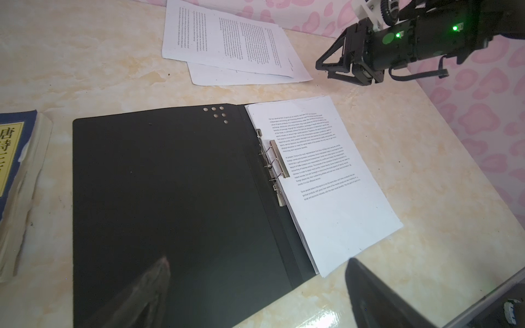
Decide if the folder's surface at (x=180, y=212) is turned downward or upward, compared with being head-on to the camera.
up

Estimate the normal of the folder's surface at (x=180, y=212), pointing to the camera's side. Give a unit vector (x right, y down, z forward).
[0.30, -0.44, -0.85]

